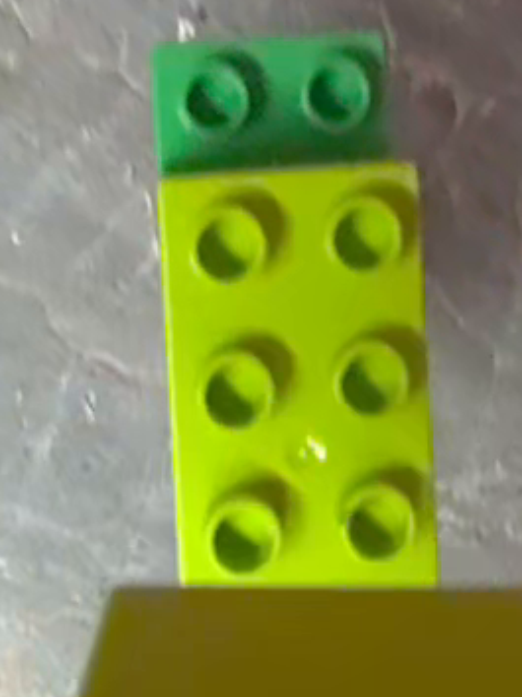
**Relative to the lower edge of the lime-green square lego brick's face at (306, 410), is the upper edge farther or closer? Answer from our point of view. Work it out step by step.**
Normal (right, down, forward): [0.05, 0.17, -0.98]
Result: closer

